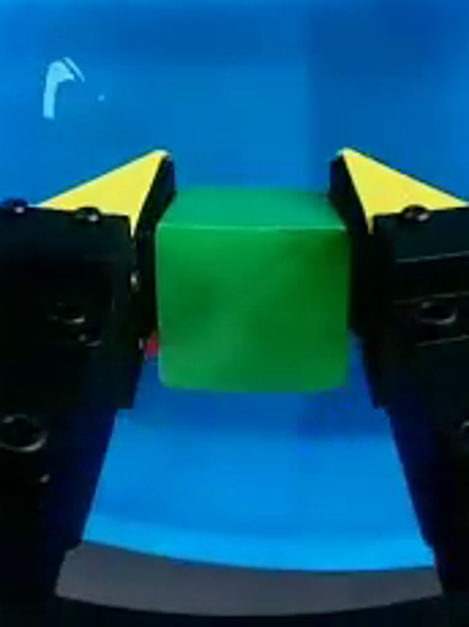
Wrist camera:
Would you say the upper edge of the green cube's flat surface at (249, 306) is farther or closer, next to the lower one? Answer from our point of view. Closer.
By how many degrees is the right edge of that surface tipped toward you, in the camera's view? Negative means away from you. 3
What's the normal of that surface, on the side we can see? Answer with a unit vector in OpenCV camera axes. [-0.08, 0.26, -0.96]
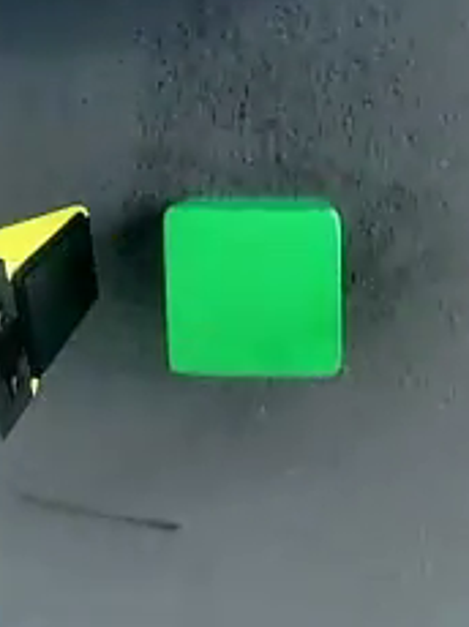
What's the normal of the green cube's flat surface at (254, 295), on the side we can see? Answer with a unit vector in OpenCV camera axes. [-0.06, 0.26, -0.96]
